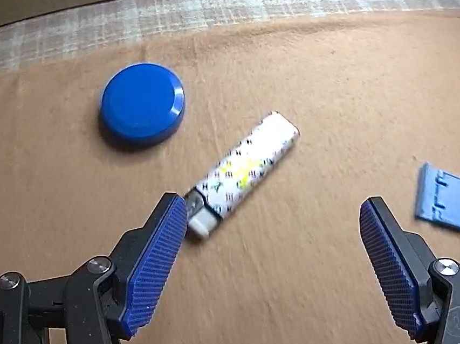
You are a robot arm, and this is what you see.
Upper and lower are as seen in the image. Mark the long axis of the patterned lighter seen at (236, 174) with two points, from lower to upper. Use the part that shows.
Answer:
(186, 228) and (286, 119)
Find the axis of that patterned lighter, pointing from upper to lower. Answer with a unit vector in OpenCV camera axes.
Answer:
[-0.65, 0.70, -0.28]
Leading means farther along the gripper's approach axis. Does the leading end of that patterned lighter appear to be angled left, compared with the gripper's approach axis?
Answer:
Nope
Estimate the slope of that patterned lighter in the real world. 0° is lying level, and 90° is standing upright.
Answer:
0°
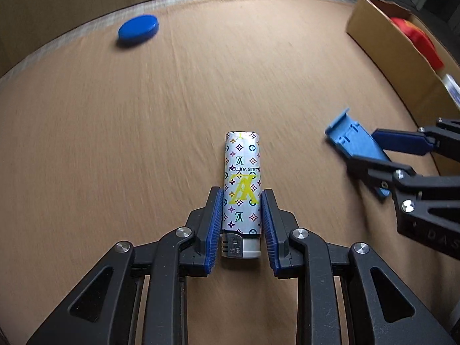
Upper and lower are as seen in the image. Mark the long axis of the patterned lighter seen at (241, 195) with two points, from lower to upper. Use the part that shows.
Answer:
(241, 258) and (242, 131)
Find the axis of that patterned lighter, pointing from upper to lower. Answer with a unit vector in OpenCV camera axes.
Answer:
[-0.03, 0.95, -0.30]
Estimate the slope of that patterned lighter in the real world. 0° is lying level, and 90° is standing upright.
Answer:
0°
